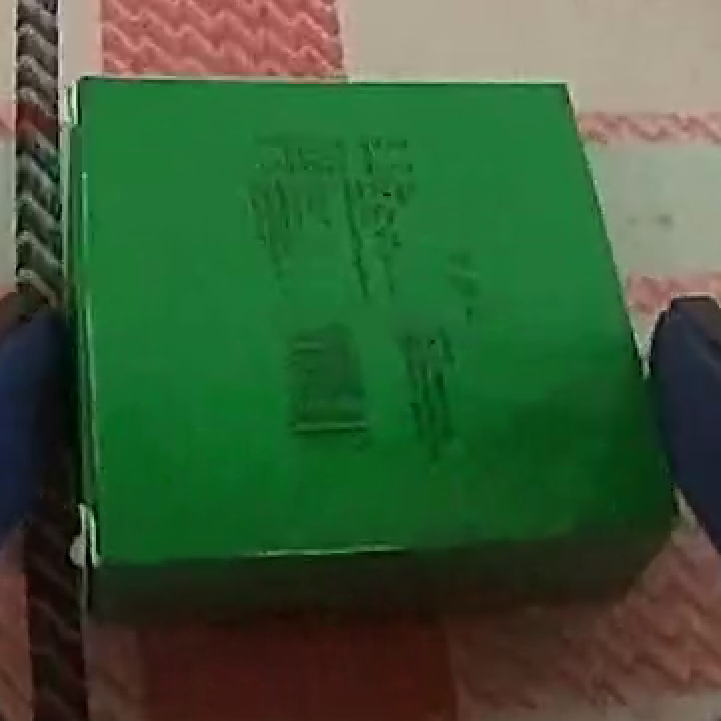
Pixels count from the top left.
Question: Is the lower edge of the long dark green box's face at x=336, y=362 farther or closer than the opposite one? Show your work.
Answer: Normal (right, down, forward): [0.14, -0.42, -0.90]
Result: Closer.

